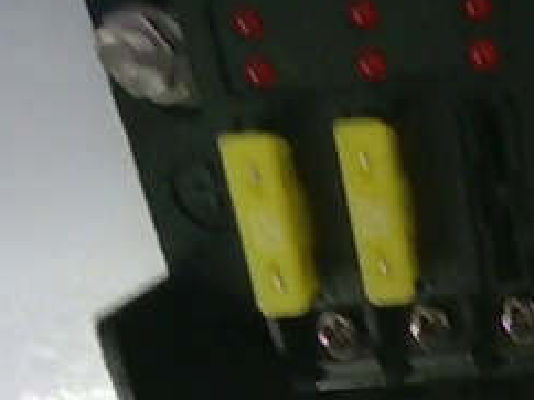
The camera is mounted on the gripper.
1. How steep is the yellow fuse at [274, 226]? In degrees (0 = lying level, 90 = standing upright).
3°
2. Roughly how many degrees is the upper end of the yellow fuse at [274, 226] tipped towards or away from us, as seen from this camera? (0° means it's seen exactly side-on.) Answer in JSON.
{"direction": "towards", "degrees": 3}
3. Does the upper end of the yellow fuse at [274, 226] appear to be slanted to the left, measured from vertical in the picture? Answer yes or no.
yes
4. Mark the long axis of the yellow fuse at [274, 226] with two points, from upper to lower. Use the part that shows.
[248, 131] and [298, 315]
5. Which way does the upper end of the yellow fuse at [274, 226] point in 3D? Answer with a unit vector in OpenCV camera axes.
x=-0.20, y=-0.98, z=-0.03
